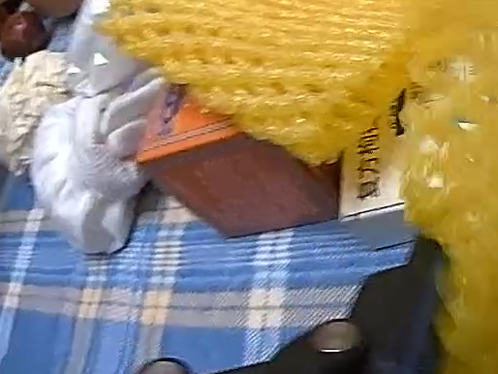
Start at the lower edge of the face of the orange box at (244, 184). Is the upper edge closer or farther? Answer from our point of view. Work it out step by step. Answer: Normal (right, down, forward): (-0.16, 0.82, -0.54)
Result: closer
